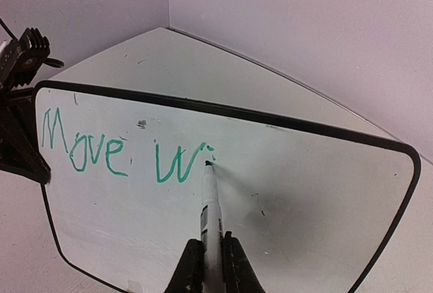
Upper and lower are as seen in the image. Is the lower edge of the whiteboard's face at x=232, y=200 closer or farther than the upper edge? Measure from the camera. Farther.
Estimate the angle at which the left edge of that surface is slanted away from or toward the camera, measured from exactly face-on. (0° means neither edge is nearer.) 8 deg away from the camera.
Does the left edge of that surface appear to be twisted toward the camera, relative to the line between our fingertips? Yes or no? No.
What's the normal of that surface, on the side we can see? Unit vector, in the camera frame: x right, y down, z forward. [-0.19, 0.29, -0.94]
